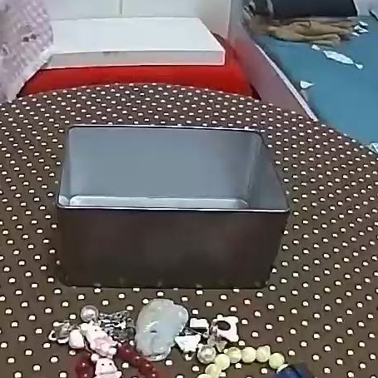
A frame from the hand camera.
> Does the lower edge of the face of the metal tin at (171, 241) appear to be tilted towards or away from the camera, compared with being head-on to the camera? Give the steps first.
Normal (right, down, forward): [0.10, 0.61, -0.79]
Result: Away.
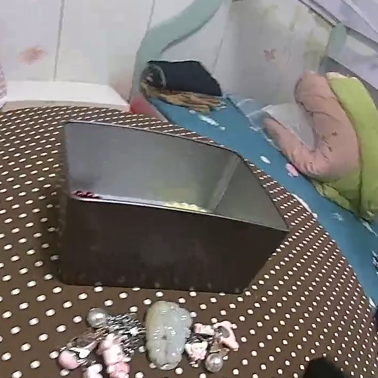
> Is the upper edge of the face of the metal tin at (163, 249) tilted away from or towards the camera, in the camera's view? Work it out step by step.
Normal (right, down, forward): [0.29, 0.60, -0.75]
Result: Towards.
